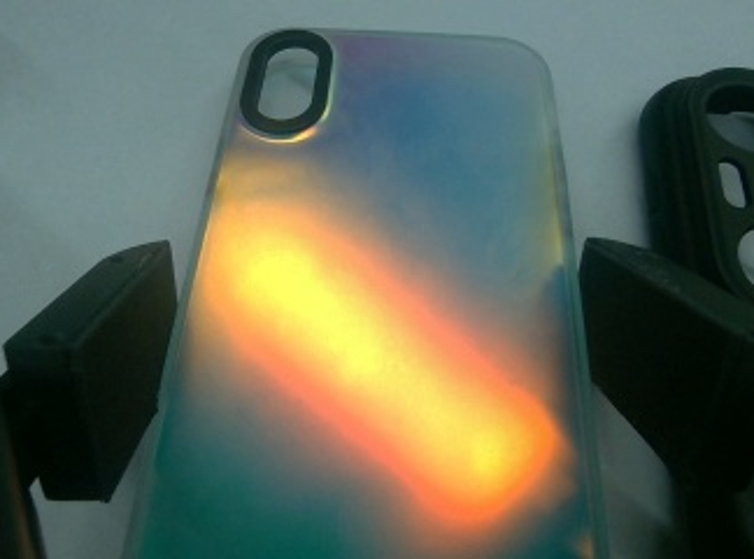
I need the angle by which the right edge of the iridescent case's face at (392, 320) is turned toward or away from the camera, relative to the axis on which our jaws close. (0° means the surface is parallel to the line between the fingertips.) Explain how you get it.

Normal (right, down, forward): x=0.05, y=-0.42, z=-0.90
Line between the fingertips: x=1.00, y=0.01, z=0.08
Result: toward by 2 degrees

